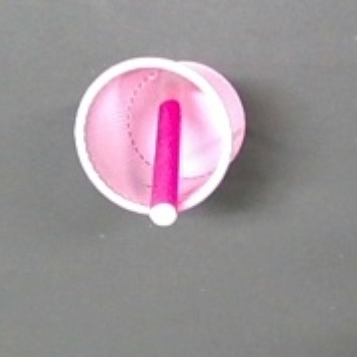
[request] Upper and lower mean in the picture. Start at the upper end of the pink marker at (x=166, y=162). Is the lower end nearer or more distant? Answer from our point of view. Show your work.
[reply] Ends: lower (x=162, y=224); upper (x=171, y=100)
Axis, upper to lower (right, down, forward): (-0.04, 0.70, -0.71)
Result: nearer
